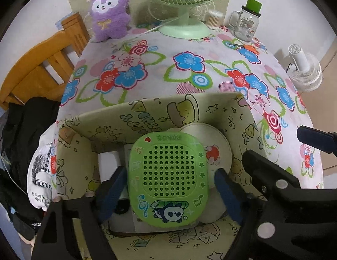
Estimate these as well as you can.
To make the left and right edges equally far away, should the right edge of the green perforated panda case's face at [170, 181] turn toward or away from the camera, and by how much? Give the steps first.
Normal (right, down, forward): (0.05, -0.37, -0.93)
Result: Turn it toward the camera by 4°.
